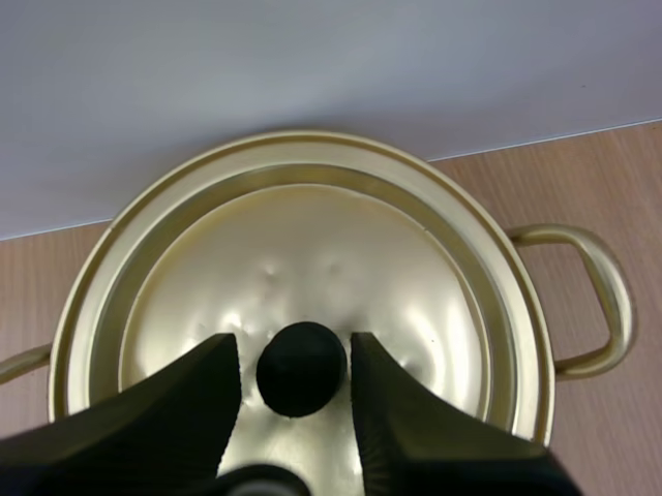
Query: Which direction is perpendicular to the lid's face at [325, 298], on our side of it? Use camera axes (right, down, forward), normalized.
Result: (-0.05, -0.20, -0.98)
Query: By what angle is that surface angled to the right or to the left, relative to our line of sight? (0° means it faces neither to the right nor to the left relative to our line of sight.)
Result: To the left by 4°
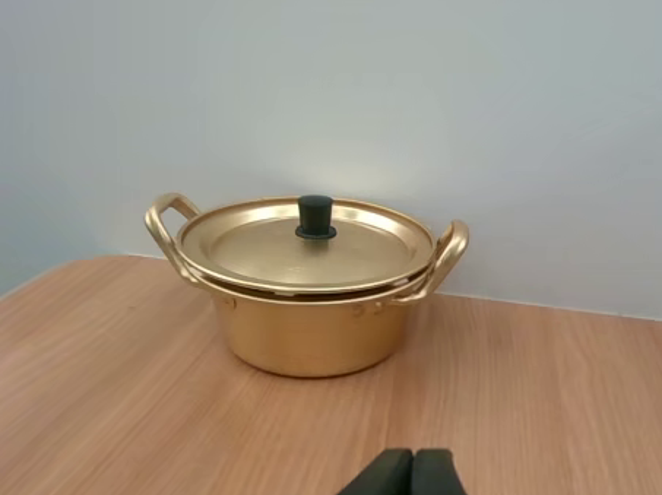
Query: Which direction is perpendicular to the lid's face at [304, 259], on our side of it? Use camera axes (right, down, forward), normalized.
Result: (0.00, -0.93, -0.37)
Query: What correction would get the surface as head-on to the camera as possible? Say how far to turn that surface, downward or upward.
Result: Turn it downward by 67°
